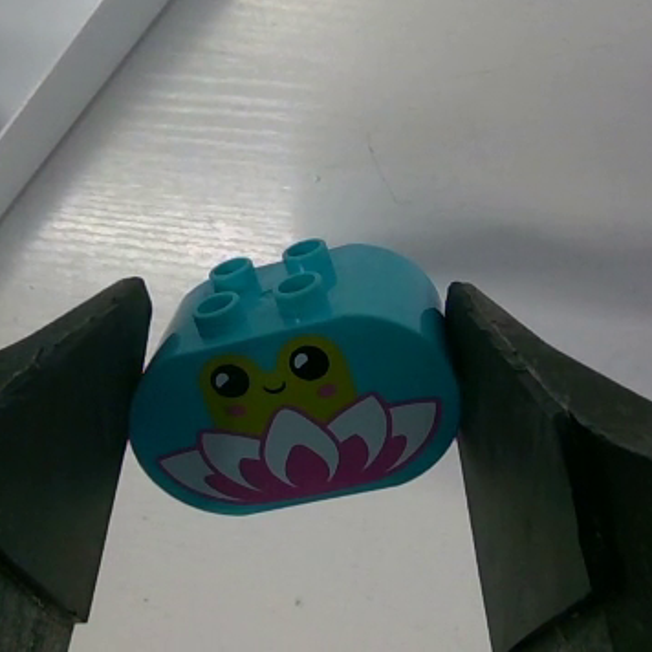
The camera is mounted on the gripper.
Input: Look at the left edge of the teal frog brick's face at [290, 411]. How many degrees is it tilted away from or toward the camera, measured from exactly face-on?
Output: 4° away from the camera
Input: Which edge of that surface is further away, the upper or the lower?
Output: the lower edge
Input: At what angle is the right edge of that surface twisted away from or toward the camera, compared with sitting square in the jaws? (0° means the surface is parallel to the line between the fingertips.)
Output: 0°
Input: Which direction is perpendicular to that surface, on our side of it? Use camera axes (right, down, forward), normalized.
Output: x=-0.01, y=0.46, z=-0.89
